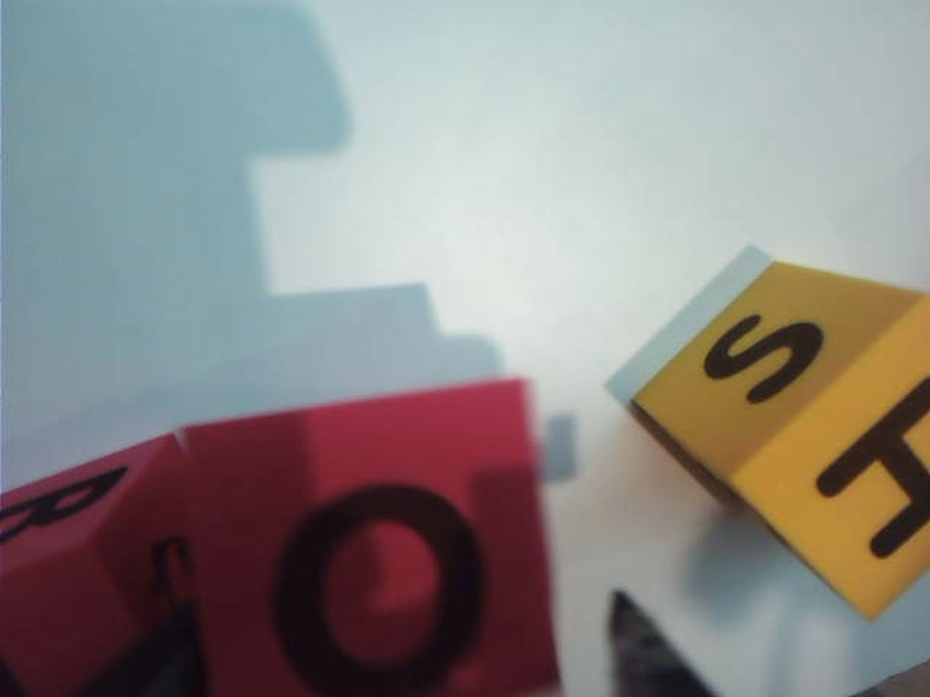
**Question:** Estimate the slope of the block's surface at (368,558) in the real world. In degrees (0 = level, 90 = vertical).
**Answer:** 18 deg.

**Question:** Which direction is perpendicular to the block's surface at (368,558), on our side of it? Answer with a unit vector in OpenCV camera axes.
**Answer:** [0.16, -0.07, -0.98]

